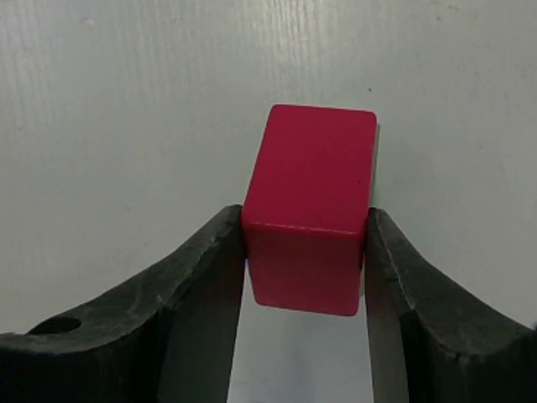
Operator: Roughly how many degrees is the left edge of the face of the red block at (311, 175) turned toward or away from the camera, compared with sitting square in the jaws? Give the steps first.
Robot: Normal (right, down, forward): [-0.09, -0.57, -0.82]
Line between the fingertips: [0.99, 0.01, -0.11]
Result: 1 degree away from the camera.
